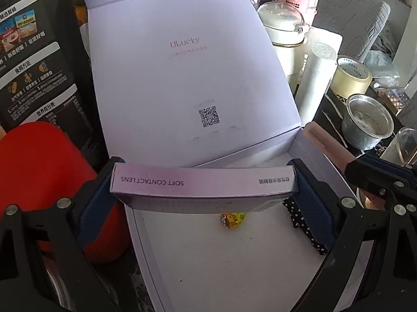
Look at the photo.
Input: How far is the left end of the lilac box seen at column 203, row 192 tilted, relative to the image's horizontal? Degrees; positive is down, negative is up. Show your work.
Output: Ends: left column 110, row 185; right column 297, row 185
Result: 0
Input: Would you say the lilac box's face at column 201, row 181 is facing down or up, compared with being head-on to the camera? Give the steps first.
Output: Normal (right, down, forward): (0.13, -0.42, -0.90)
Result: Up
